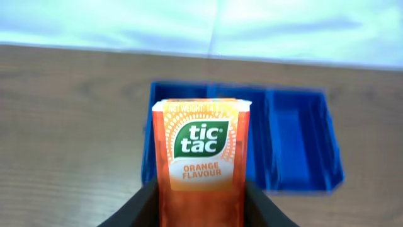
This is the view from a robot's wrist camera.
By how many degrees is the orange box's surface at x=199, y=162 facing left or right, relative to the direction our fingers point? Right by 4°.
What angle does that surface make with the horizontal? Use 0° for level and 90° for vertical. 28°.
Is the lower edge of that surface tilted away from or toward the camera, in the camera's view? Away.
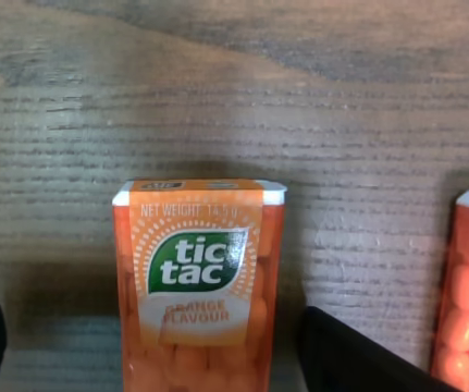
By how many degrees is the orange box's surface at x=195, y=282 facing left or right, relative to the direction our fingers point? Right by 1°.
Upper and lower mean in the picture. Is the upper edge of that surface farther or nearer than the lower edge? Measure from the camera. Nearer.
